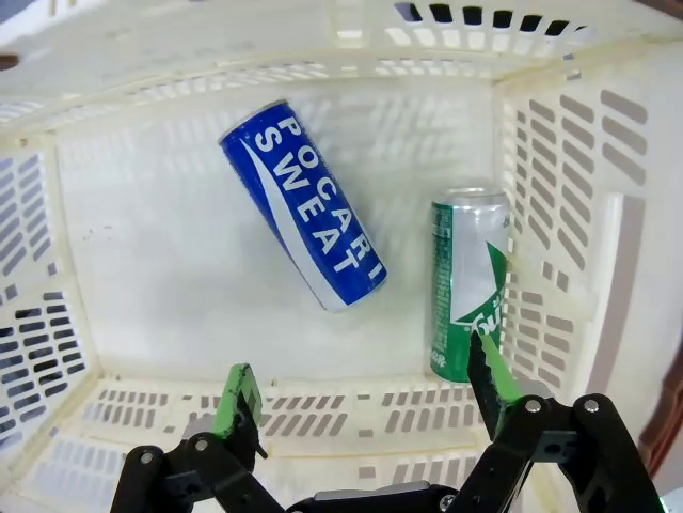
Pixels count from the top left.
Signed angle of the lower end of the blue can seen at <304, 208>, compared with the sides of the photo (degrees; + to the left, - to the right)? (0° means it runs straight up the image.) -31
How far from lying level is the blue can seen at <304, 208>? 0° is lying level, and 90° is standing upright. 1°
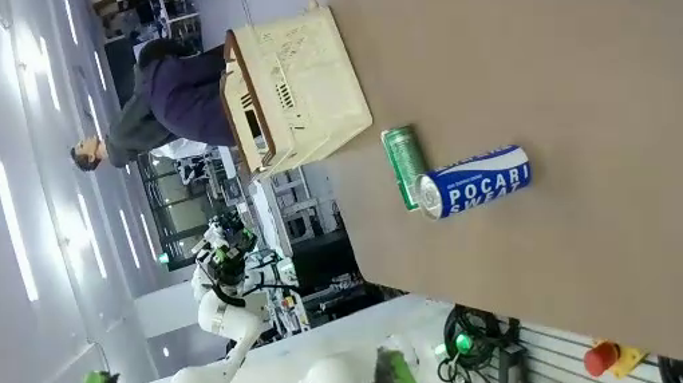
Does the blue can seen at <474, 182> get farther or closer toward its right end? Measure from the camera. Farther
